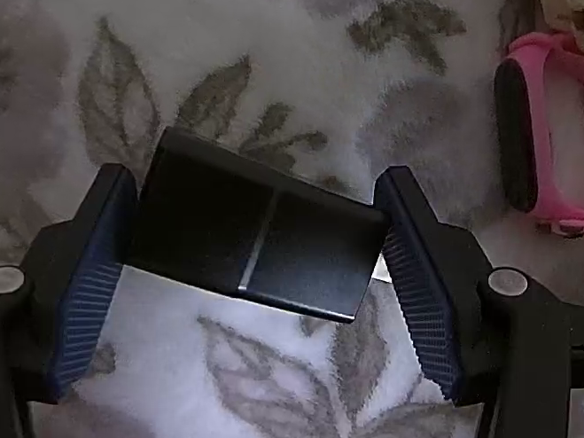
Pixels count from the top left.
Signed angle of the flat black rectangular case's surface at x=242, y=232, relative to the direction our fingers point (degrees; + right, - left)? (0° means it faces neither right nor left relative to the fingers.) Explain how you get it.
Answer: Normal (right, down, forward): (0.15, 0.24, -0.96)
Fingers: (-0.08, -0.57, 0.81)
Result: 3
